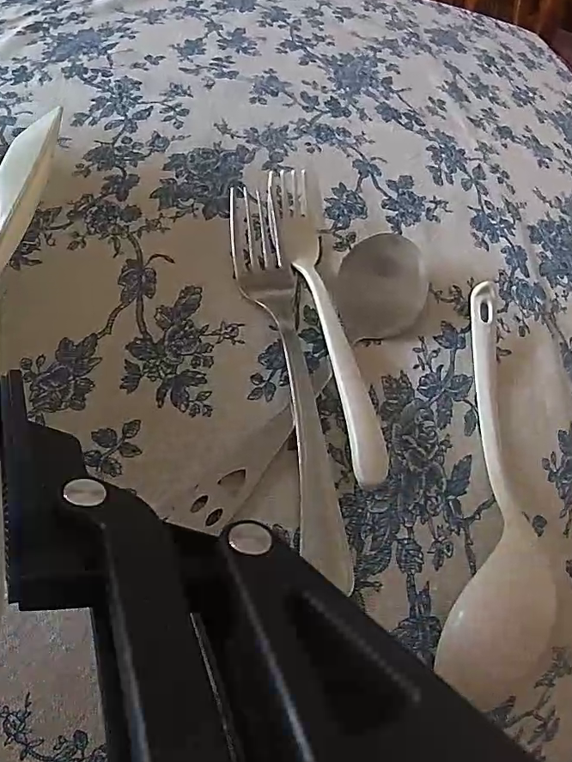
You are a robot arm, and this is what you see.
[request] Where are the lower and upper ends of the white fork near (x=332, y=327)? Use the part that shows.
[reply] (x=375, y=487) and (x=270, y=172)
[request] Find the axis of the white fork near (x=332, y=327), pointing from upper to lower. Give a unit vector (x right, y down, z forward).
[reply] (0.20, 0.80, -0.56)
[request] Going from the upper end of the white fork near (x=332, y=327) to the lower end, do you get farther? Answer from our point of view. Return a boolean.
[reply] False
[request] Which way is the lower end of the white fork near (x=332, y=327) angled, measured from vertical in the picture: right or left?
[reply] Right.
